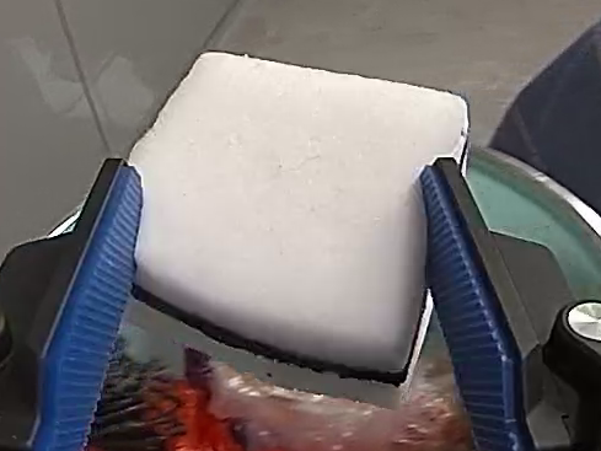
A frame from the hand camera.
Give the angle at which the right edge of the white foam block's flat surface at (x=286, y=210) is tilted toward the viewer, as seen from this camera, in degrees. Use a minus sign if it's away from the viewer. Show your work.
Normal (right, down, forward): x=-0.04, y=-0.52, z=-0.85
Result: 4

